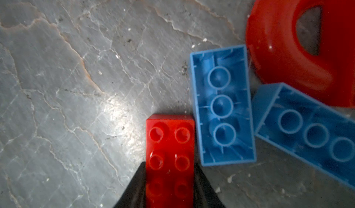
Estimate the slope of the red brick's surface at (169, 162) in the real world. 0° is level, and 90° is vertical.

4 degrees.

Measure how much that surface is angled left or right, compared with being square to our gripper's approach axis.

3 degrees left.

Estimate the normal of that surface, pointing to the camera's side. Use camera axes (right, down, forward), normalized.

x=0.02, y=0.02, z=-1.00

